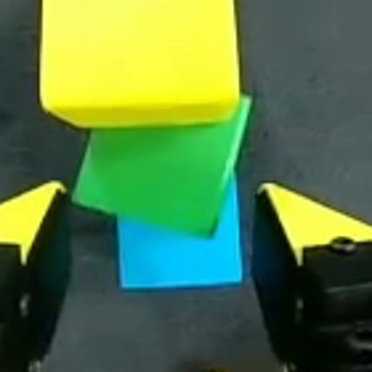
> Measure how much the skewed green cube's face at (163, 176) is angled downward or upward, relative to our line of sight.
Up by 1°
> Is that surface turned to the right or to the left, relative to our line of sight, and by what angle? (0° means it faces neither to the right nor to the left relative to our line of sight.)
Left by 5°
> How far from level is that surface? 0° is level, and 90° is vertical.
2°
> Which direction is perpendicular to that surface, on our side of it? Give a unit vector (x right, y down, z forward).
x=-0.05, y=0.01, z=-1.00
